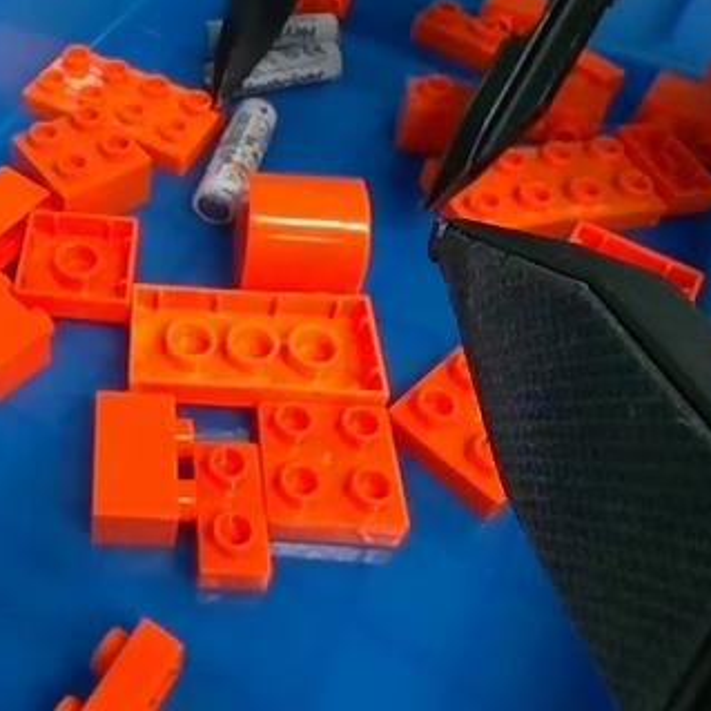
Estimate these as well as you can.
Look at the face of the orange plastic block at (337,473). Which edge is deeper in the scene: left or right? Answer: right
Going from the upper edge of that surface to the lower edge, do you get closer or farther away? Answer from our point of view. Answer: closer
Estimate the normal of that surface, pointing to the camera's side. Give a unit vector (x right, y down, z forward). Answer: x=0.18, y=-0.55, z=-0.82
